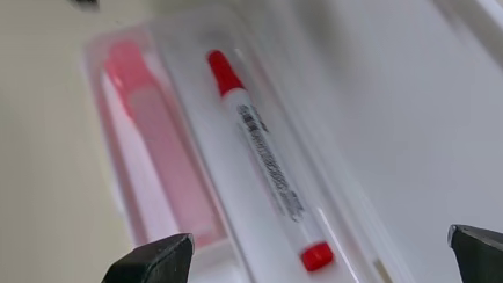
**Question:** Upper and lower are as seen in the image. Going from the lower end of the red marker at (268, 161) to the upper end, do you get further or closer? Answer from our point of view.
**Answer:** Further

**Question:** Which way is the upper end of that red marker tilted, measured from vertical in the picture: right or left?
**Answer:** Left

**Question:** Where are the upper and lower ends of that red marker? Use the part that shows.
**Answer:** (212, 51) and (322, 267)

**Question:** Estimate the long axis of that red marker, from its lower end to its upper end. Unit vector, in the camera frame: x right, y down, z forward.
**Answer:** (-0.38, -0.77, 0.51)

